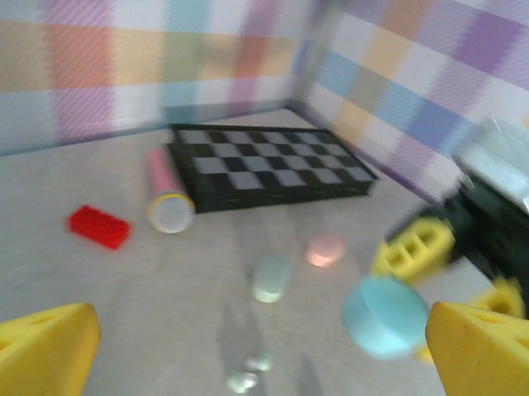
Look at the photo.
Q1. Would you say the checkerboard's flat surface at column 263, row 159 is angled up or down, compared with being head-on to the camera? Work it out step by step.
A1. Normal (right, down, forward): x=0.29, y=-0.75, z=-0.60
Result: Up

